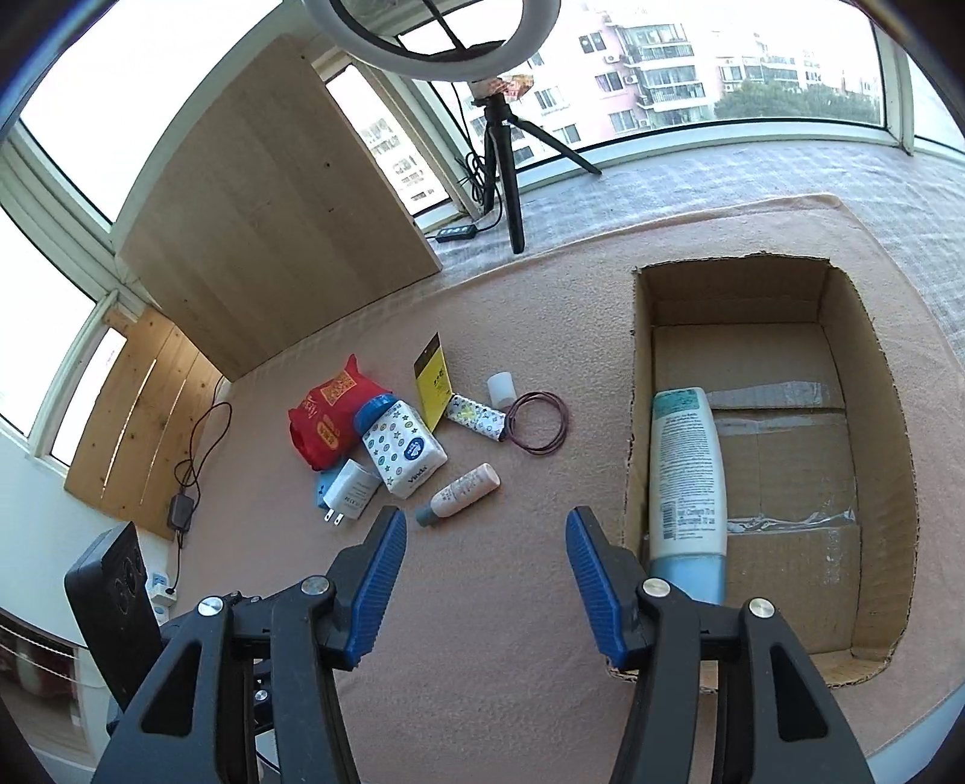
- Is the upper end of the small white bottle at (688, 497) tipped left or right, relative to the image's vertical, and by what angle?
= 0°
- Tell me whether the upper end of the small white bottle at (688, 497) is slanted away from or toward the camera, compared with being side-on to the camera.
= Away from the camera
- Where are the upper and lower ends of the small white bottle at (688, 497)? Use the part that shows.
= (683, 388) and (682, 606)
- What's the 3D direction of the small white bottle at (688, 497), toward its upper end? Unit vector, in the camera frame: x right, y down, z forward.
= x=0.22, y=-0.81, z=0.55
